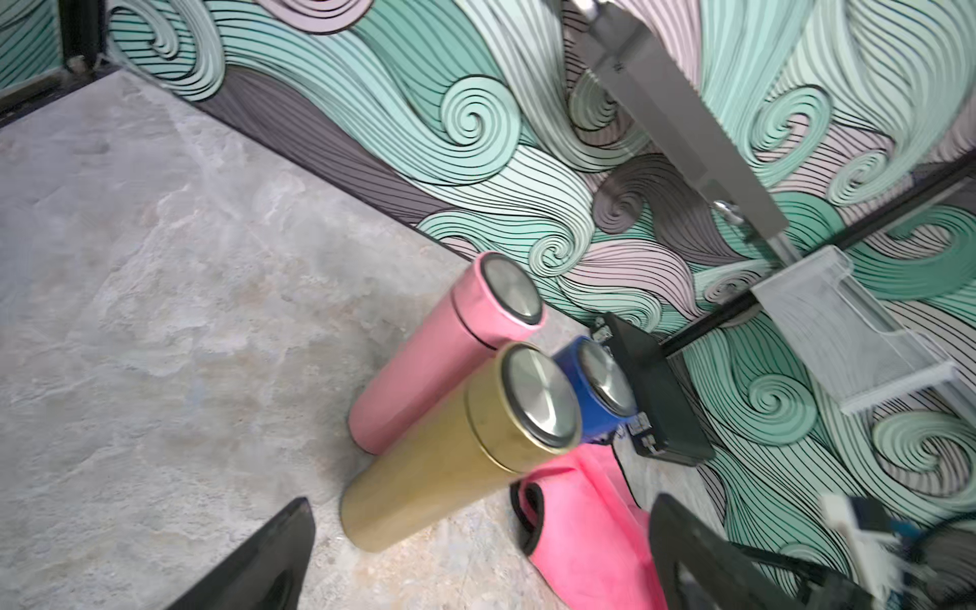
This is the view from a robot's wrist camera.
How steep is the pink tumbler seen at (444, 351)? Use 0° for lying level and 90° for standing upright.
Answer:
89°
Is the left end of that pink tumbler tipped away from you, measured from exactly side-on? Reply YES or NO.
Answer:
YES
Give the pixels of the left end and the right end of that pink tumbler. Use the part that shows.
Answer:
(354, 440) and (524, 271)
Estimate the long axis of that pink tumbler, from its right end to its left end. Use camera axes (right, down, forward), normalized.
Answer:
[-0.62, 0.58, 0.53]
